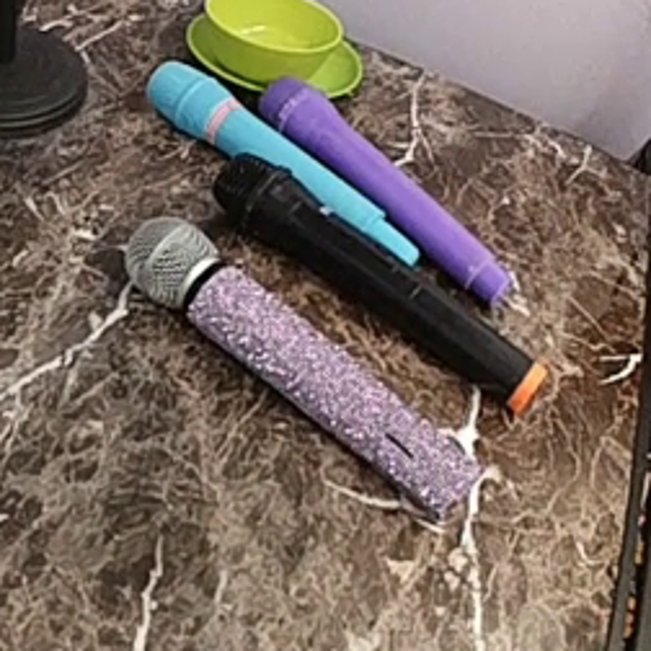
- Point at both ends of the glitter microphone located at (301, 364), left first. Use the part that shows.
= (135, 234) and (464, 499)
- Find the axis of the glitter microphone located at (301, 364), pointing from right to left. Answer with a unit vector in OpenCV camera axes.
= [-0.77, -0.60, 0.20]
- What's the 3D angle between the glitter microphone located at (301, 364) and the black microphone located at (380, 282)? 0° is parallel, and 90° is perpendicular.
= 3°
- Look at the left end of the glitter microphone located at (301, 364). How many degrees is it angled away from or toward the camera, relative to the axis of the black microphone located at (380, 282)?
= 2° away
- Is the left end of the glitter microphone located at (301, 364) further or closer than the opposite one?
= further
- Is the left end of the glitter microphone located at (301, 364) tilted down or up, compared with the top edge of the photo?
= up
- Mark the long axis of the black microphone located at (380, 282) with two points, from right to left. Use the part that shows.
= (535, 397) and (220, 173)
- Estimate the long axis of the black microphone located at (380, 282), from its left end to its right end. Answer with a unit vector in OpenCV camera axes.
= [0.80, 0.58, -0.17]
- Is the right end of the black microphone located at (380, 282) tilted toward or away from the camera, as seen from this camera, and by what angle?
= 9° toward
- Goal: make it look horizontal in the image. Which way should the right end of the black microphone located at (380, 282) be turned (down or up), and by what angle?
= turn it 35° up
